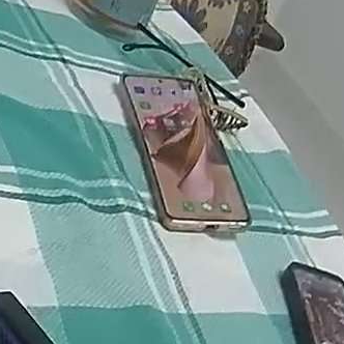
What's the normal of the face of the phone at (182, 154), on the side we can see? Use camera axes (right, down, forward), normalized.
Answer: [0.34, -0.71, -0.62]
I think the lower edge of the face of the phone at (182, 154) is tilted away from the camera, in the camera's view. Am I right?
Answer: Nope
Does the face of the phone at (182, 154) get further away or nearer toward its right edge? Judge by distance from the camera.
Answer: Further away
